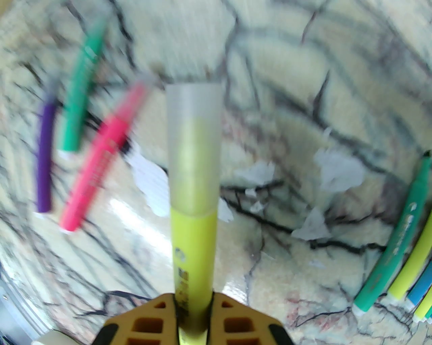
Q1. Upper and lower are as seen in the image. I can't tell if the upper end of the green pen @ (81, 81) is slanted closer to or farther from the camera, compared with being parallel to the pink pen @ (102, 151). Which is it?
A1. farther from the camera

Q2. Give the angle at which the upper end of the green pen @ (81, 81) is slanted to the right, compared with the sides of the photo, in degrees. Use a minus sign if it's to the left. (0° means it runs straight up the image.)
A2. 14

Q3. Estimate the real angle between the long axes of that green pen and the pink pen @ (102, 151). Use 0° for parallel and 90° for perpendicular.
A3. 27 degrees

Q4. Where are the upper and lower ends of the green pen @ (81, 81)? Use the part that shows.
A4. (105, 9) and (69, 157)

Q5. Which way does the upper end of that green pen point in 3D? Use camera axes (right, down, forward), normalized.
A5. (0.11, -0.99, -0.02)

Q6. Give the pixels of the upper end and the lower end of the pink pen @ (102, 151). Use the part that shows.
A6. (150, 74) and (65, 232)

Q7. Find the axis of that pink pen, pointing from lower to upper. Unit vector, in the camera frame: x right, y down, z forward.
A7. (0.55, -0.83, -0.06)

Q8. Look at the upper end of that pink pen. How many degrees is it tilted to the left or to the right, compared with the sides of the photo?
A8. 28 degrees to the right

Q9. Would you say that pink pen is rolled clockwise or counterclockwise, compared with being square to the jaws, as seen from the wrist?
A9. clockwise

